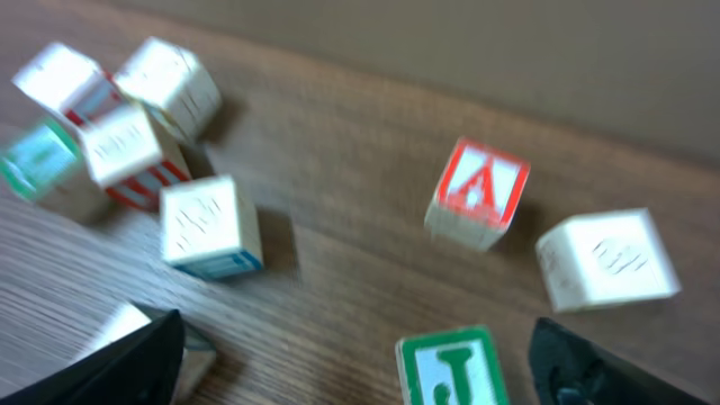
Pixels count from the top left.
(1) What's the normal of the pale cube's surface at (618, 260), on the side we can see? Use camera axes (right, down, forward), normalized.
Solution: (-0.15, -0.36, -0.92)
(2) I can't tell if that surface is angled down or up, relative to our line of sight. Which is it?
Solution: Up
